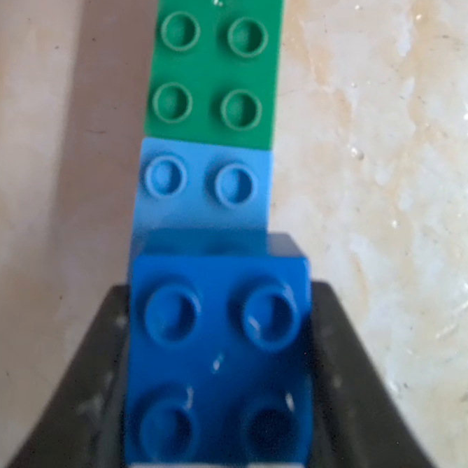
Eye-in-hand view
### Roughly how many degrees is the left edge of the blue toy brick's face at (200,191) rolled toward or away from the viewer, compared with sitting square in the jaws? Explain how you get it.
Normal (right, down, forward): x=0.01, y=0.14, z=-0.99
Line between the fingertips: x=1.00, y=-0.01, z=0.03
Result: Away by 2°

